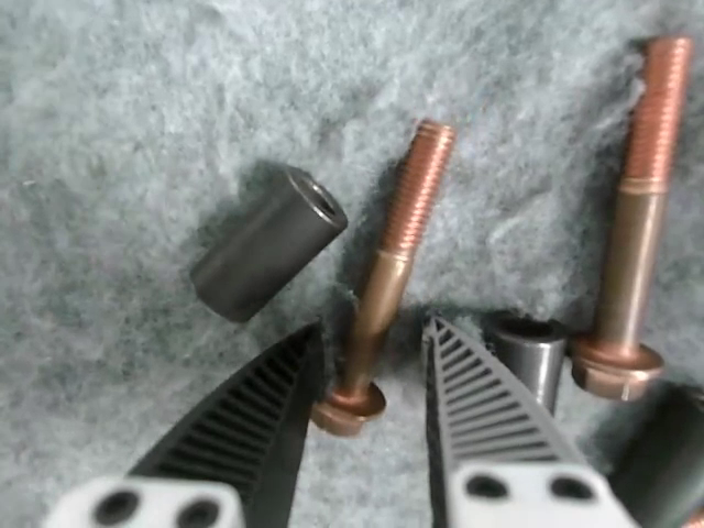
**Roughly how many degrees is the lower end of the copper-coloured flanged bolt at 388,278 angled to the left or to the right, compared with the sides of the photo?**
left by 17°

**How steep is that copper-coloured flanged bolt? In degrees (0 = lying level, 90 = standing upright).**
1°

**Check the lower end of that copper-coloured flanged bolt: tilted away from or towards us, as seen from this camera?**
away

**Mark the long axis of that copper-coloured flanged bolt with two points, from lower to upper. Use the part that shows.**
340,436 and 436,122

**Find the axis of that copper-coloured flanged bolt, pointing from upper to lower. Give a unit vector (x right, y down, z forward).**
(-0.26, 0.92, 0.29)

